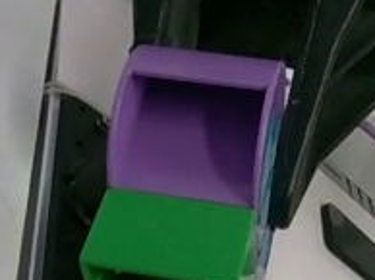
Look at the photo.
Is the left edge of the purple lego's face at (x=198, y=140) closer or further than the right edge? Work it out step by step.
Normal (right, down, forward): (-0.15, -0.36, -0.92)
Result: further
